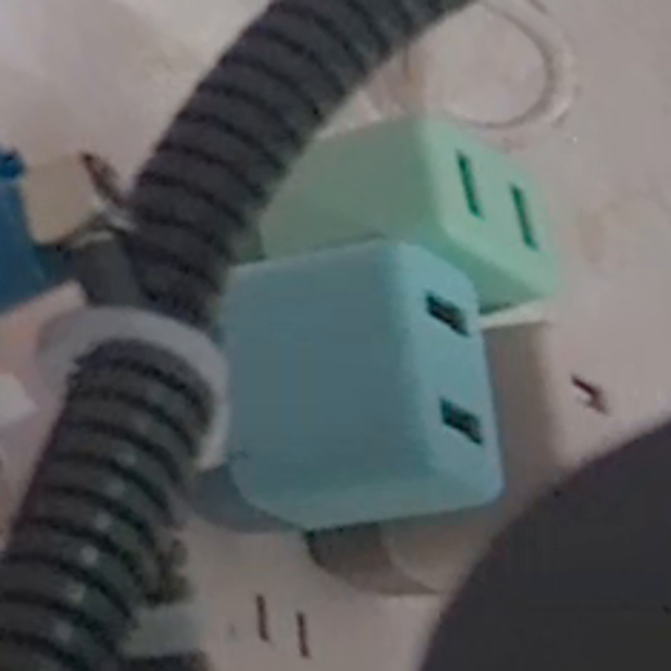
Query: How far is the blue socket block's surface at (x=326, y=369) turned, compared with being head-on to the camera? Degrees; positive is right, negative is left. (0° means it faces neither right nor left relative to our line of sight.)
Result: -31
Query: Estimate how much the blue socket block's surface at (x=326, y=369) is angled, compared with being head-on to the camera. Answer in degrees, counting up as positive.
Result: 14
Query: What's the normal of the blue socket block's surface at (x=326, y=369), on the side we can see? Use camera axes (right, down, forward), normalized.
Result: [-0.50, -0.22, -0.84]
